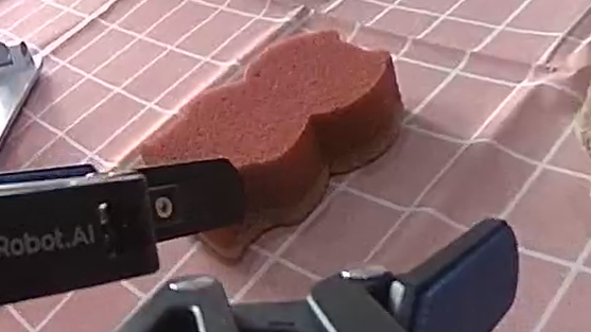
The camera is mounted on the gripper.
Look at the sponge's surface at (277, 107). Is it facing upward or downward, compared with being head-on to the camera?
Upward
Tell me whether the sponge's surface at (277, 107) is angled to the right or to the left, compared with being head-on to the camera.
To the left
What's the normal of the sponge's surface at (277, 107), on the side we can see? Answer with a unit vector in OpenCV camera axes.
x=-0.29, y=-0.77, z=-0.57
